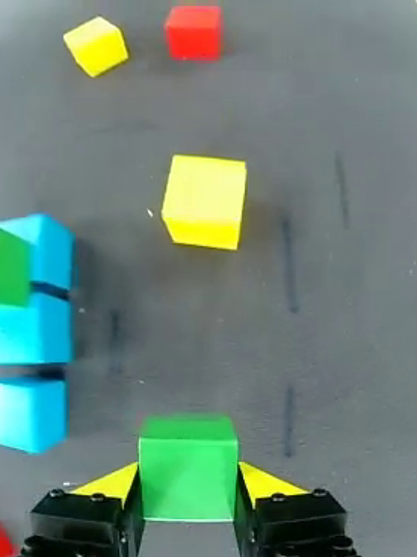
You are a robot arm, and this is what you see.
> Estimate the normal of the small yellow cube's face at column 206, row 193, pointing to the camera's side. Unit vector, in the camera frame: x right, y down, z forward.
[-0.05, -0.16, -0.99]
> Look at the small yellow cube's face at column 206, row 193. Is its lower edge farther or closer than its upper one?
closer
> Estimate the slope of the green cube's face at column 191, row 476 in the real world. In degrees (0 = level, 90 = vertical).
5 degrees
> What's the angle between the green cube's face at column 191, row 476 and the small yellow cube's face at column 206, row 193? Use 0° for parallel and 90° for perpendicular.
6 degrees
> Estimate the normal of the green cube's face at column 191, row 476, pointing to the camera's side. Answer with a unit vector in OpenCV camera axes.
[0.04, -0.23, -0.97]
